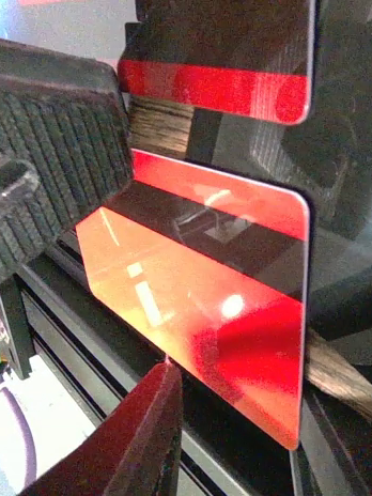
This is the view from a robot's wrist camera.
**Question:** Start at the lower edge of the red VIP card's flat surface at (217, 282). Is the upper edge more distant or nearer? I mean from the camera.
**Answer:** nearer

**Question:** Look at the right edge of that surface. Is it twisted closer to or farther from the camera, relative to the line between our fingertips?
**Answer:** closer

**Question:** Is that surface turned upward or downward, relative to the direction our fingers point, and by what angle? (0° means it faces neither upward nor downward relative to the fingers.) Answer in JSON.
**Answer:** {"direction": "down", "degrees": 3}

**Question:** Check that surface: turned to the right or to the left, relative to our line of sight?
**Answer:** left

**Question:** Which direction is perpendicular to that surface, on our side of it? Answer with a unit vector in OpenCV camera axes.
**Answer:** x=-0.77, y=0.34, z=-0.53

